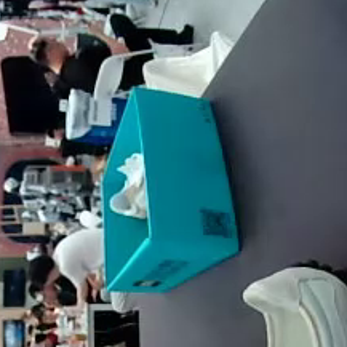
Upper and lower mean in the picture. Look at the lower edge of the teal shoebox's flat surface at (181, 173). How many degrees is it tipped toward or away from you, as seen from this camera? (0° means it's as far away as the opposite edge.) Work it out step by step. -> Normal (right, down, forward): [0.36, -0.50, -0.79]
Result: toward by 33°
